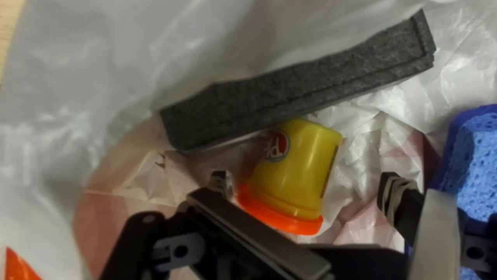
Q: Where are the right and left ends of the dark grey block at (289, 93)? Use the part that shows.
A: (435, 46) and (167, 132)
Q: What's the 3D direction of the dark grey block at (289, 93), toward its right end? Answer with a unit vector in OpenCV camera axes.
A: (0.95, -0.31, -0.01)
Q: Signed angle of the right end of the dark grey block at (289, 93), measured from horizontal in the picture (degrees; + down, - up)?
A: -18
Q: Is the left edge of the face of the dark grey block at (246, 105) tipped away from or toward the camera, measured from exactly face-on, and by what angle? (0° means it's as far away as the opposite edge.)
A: 0°
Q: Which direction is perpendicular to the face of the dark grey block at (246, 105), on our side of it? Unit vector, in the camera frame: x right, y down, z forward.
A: (0.01, 0.01, -1.00)
